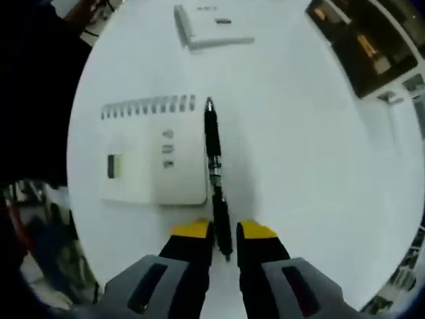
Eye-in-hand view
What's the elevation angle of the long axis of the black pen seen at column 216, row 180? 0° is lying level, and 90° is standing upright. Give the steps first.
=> Ends: upper column 208, row 98; lower column 227, row 260
Axis, lower to upper (right, down, forward): x=-0.10, y=-0.99, z=0.06
Up: x=0.01, y=-0.10, z=-1.00
Result: 2°
